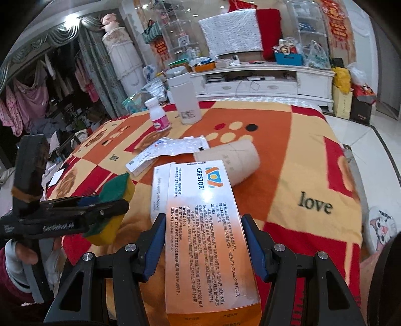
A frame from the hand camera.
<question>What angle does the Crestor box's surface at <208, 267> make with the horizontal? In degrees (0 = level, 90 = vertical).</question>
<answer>9 deg</answer>
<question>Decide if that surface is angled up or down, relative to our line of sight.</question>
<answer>up</answer>
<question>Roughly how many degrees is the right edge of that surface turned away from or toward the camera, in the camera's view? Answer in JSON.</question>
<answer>{"direction": "toward", "degrees": 4}</answer>
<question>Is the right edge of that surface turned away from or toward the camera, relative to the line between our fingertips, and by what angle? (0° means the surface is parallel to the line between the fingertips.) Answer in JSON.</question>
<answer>{"direction": "toward", "degrees": 6}</answer>
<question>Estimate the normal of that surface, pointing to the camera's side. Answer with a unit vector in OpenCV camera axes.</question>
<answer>[-0.11, -0.79, -0.60]</answer>
